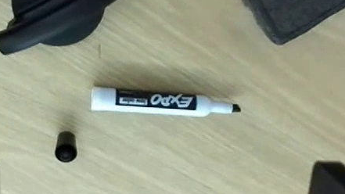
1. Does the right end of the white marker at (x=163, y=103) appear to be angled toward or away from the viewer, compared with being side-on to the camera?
away
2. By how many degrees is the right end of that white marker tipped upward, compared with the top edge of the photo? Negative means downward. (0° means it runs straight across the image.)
-4
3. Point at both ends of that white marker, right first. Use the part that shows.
(x=240, y=108) and (x=90, y=98)
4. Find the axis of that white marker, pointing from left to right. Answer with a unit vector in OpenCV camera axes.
x=0.97, y=0.07, z=0.24
